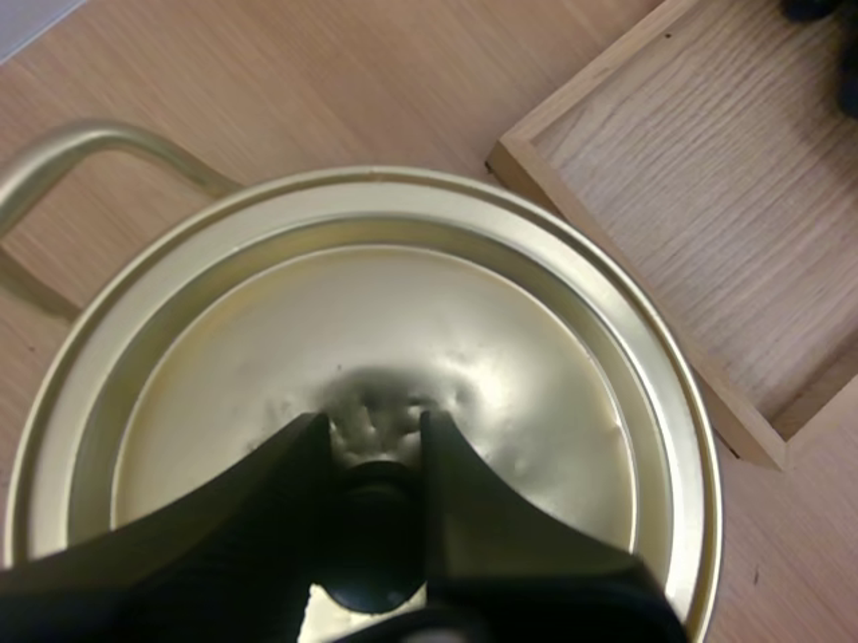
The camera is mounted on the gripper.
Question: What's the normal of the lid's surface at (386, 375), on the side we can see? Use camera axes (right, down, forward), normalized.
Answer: (0.04, -0.02, -1.00)

